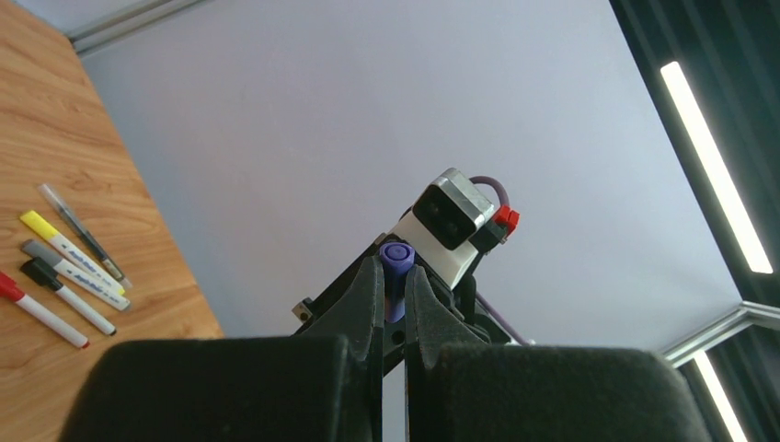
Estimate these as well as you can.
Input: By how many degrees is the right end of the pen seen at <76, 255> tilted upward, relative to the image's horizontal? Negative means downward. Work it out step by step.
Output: Ends: right <123, 293>; left <22, 213>
Result: -38
